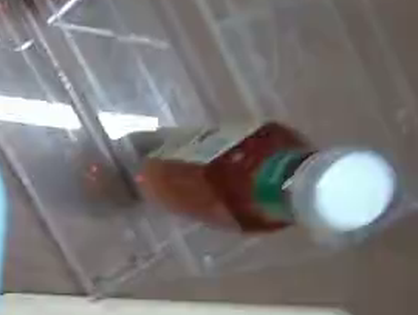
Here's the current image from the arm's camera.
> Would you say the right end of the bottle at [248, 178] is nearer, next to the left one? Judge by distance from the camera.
Yep.
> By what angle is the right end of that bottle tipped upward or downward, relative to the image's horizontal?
8 deg down.
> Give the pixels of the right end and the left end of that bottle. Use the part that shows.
[393, 198] and [126, 162]
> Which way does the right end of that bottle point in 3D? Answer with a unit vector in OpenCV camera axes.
(0.54, 0.07, -0.84)
